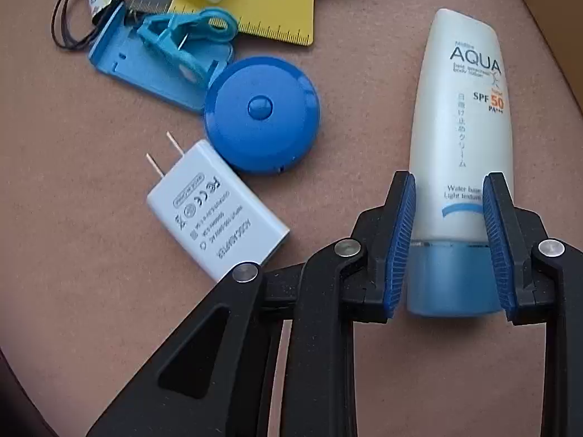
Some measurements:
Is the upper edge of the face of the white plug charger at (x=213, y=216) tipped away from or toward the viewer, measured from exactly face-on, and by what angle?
away by 4°
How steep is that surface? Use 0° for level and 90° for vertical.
1°
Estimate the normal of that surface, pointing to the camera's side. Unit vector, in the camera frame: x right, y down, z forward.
x=-0.02, y=-0.07, z=-1.00
